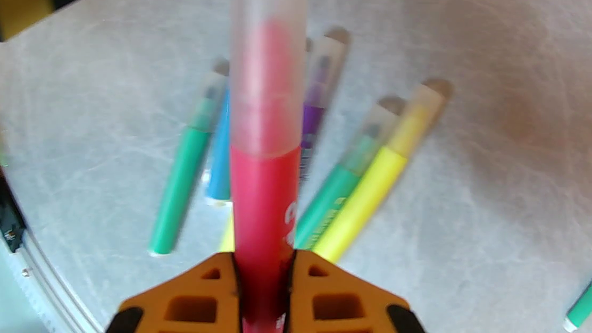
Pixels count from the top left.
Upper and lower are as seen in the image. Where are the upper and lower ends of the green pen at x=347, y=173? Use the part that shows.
x=396, y=95 and x=294, y=246
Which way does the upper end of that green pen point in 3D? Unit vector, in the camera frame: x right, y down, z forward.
[0.56, -0.82, -0.06]
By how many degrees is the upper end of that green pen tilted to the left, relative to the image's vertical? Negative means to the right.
-34
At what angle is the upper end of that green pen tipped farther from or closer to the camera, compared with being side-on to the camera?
0 degrees
